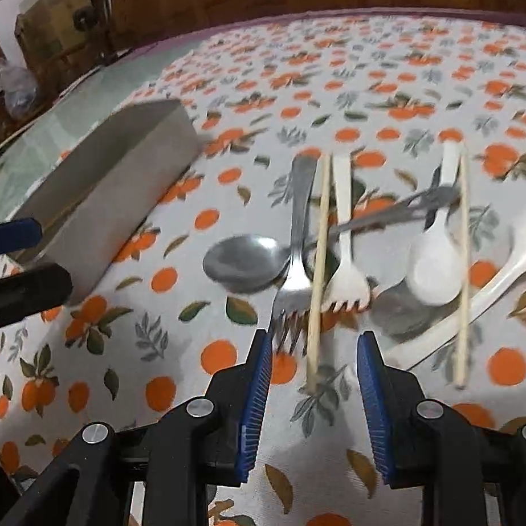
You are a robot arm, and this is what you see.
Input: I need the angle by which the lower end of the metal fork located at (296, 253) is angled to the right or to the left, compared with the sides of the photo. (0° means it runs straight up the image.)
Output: 5° to the left.
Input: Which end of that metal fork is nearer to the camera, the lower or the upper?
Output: The lower end.
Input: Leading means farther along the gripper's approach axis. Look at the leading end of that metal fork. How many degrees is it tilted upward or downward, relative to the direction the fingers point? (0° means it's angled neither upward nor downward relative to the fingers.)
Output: 37° upward.
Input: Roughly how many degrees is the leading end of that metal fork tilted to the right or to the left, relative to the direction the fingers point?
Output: 2° to the right.
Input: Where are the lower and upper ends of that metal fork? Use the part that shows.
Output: (288, 352) and (304, 155)
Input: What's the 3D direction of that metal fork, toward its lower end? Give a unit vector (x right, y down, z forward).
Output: (-0.12, 0.80, -0.59)
